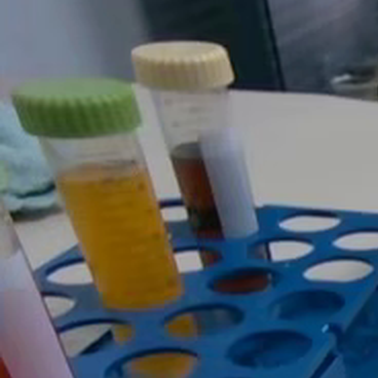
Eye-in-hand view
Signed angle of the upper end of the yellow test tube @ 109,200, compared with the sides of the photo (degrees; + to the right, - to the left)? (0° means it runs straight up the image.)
-18
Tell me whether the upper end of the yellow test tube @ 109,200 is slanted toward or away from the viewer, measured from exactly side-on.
Toward the viewer
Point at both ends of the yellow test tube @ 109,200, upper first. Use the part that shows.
69,78 and 145,309
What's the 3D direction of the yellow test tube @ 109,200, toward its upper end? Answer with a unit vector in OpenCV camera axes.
[-0.16, -0.94, -0.31]
